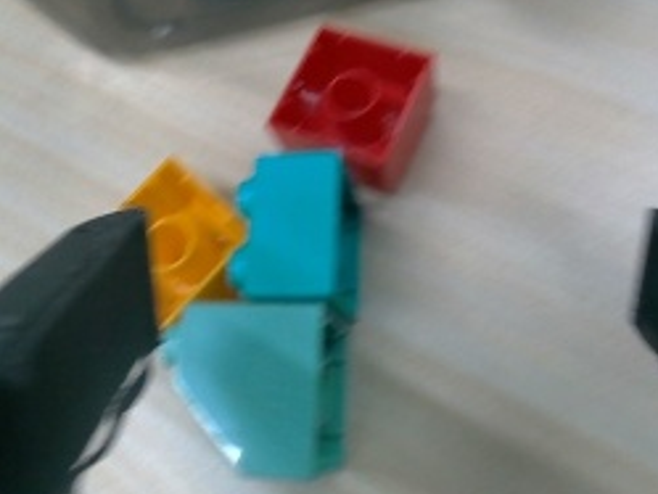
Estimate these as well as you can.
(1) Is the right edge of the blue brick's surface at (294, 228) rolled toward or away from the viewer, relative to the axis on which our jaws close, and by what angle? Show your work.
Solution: Normal (right, down, forward): (-0.22, -0.28, -0.93)
Line between the fingertips: (1.00, 0.01, -0.02)
Result: Toward by 12°.
